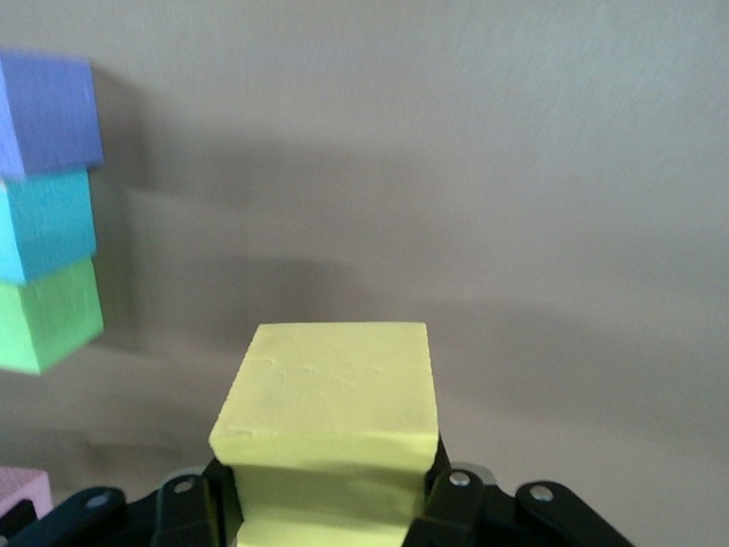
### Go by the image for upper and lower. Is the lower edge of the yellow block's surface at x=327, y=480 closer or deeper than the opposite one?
Deeper.

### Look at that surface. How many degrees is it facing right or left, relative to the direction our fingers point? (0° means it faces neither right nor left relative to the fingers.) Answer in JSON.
{"direction": "left", "degrees": 4}

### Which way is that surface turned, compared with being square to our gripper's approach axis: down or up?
Down.

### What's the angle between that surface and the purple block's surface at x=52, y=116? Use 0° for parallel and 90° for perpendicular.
87°.

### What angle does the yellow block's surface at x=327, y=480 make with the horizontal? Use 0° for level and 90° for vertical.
5°.

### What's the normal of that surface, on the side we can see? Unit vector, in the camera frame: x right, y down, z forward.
(-0.05, 0.38, -0.92)

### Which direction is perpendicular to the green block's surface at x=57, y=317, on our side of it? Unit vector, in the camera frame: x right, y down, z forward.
(0.99, 0.09, -0.11)

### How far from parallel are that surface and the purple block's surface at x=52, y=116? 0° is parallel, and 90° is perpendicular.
3°.

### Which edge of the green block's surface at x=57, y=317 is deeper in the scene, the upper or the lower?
Lower.

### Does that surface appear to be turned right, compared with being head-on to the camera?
Yes.

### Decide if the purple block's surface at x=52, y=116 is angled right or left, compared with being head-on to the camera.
Right.

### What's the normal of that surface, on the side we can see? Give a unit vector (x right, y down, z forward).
(0.99, 0.12, -0.07)

